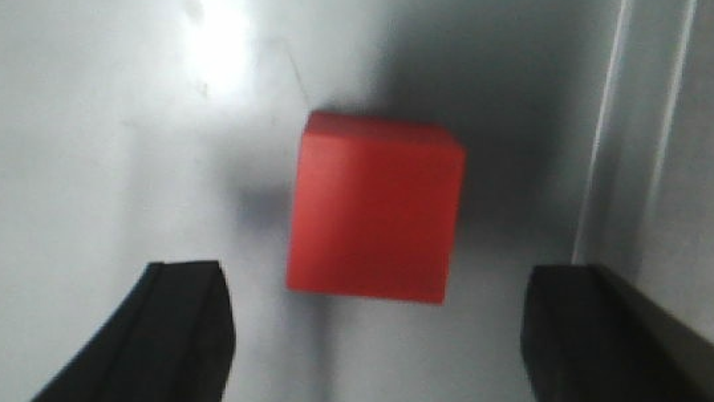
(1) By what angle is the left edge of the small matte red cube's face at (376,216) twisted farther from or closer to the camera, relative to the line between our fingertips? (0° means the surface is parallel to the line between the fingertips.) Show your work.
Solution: Normal (right, down, forward): [-0.01, 0.23, -0.97]
Line between the fingertips: [1.00, 0.02, 0.01]
Result: 0°.
